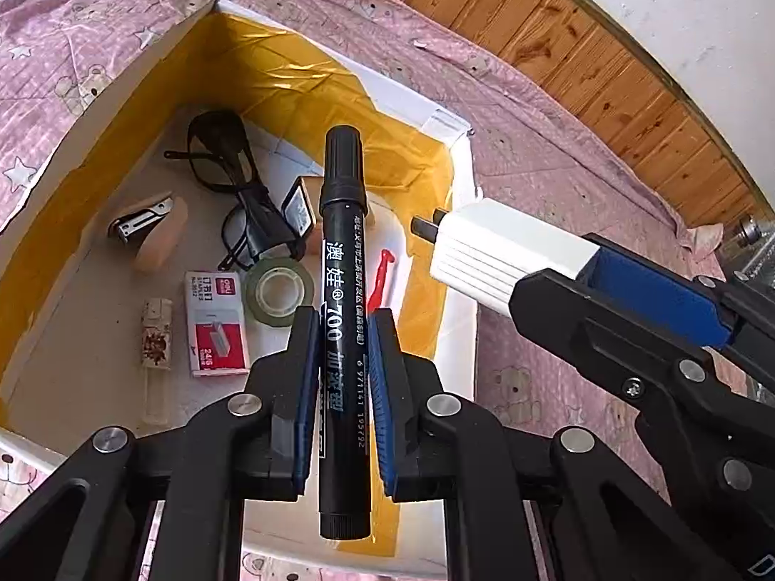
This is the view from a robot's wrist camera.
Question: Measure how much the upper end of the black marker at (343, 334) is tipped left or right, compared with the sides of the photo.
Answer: 0 deg

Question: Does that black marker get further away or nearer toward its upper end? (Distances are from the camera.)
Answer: further away

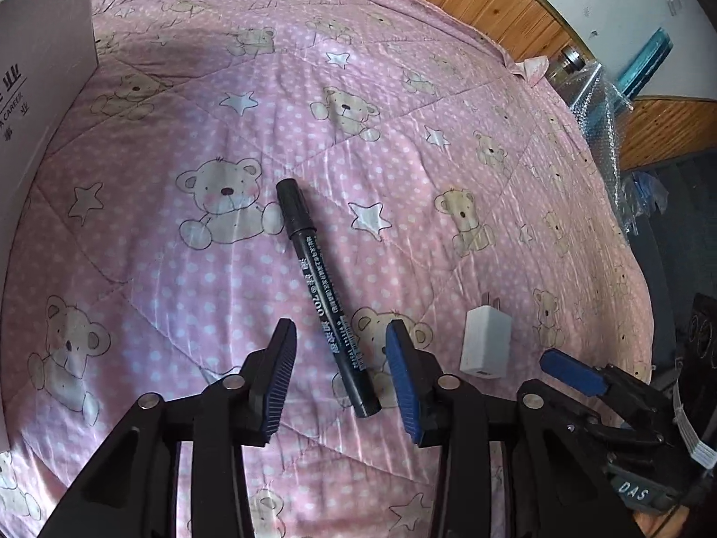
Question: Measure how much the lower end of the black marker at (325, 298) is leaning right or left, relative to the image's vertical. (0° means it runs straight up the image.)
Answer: 20 deg right

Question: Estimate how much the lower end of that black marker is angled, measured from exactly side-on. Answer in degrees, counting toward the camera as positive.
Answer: 7

